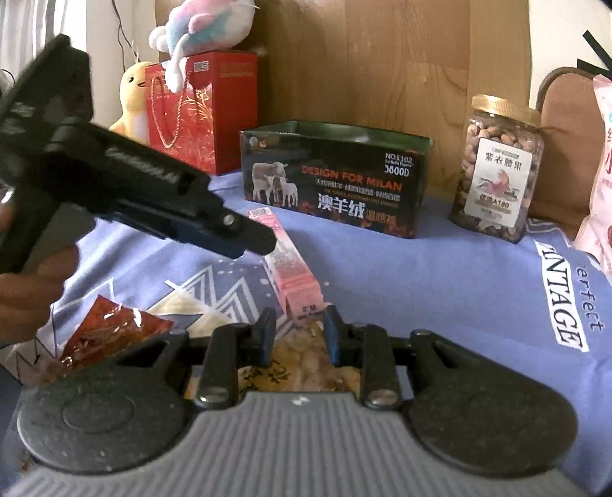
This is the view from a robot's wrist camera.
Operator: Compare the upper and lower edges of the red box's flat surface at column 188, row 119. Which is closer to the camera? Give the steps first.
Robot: Normal (right, down, forward): x=-0.49, y=0.45, z=-0.75
Result: Upper
